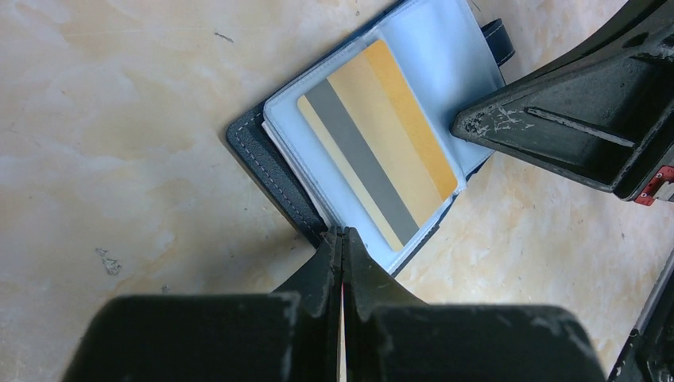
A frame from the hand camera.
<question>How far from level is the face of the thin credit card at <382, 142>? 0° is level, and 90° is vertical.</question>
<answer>3 degrees</answer>
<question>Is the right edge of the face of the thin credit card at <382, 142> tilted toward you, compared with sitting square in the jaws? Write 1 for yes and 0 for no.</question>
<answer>0</answer>
